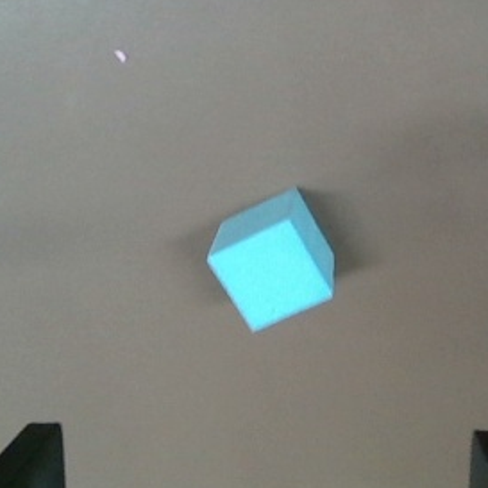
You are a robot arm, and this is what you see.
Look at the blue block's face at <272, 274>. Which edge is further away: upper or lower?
Lower

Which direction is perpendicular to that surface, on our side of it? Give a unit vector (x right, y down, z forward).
x=-0.10, y=0.41, z=-0.91

